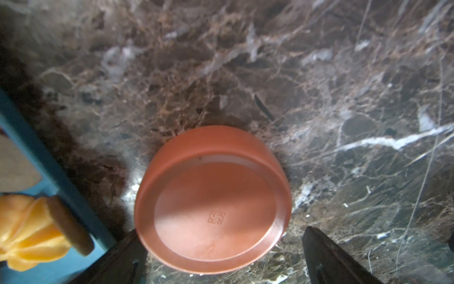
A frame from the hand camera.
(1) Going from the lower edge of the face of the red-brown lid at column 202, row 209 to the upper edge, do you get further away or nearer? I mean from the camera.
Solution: nearer
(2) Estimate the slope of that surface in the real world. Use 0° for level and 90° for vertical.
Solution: 1 degree
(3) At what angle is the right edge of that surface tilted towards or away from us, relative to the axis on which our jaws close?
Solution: 7 degrees away from us
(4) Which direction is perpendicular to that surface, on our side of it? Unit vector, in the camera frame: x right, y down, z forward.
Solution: (0.13, 0.39, -0.91)
